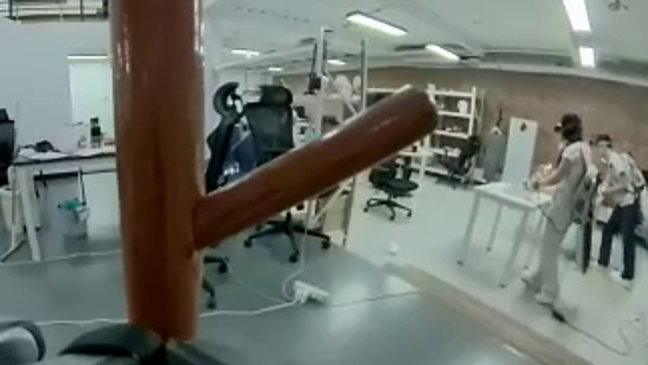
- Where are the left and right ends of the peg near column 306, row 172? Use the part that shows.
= column 189, row 230 and column 432, row 104
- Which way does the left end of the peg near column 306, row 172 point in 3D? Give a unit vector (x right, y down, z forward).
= (-0.89, 0.45, 0.00)
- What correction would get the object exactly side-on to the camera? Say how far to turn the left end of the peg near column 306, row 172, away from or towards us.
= Turn it towards us by 3°.
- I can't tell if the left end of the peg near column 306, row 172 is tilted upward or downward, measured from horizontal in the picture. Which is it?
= Down.
